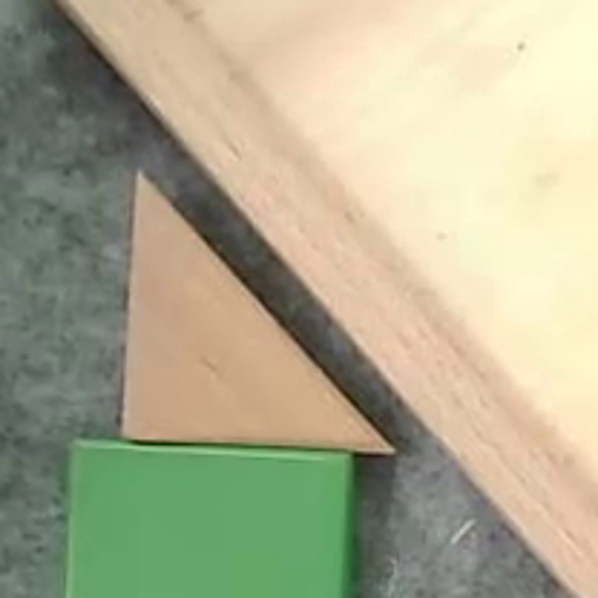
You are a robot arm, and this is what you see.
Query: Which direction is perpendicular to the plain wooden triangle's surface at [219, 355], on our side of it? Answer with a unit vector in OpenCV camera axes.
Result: x=-0.09, y=-0.17, z=-0.98
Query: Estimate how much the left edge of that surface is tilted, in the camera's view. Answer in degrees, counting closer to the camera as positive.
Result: -8
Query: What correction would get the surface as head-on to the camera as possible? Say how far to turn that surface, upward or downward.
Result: Turn it down by 8°
